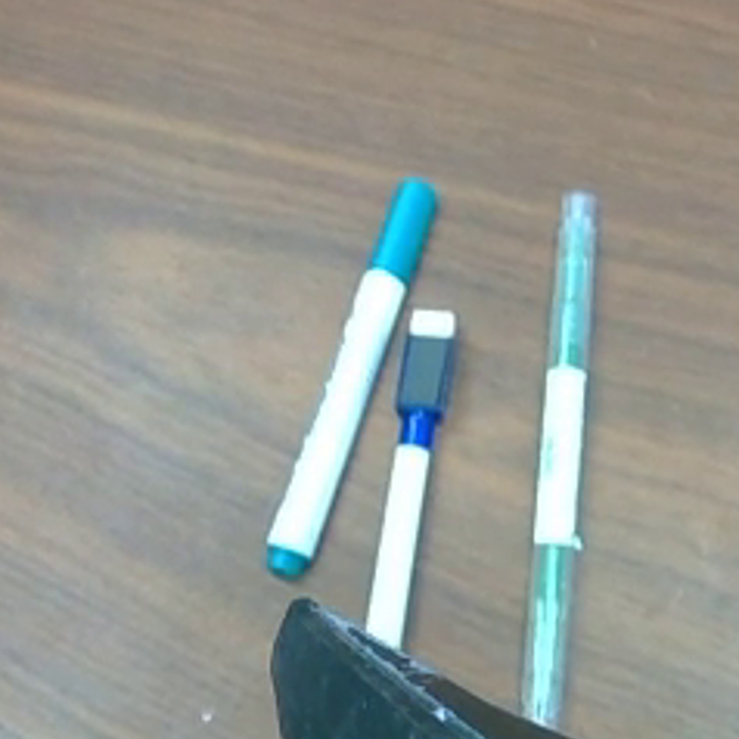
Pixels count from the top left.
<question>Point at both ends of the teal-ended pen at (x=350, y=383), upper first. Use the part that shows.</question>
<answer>(x=422, y=179) and (x=281, y=576)</answer>
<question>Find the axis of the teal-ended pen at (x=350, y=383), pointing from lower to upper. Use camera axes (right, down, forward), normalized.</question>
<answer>x=0.30, y=-0.91, z=0.27</answer>
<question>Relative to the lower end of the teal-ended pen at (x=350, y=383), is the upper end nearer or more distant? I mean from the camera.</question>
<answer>More distant</answer>
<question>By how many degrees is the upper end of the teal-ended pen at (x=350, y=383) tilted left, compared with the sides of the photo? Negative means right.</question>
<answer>-20</answer>
